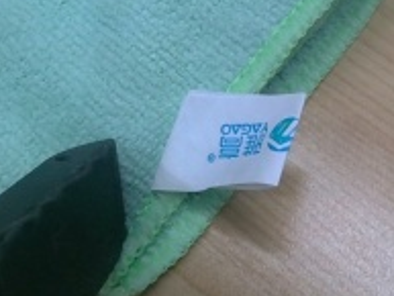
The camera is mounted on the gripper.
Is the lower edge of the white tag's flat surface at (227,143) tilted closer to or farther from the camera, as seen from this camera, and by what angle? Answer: 17 degrees closer to the camera.
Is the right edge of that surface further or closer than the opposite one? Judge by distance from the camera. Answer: Closer.
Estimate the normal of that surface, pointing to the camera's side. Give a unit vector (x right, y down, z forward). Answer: x=-0.57, y=-0.24, z=-0.79
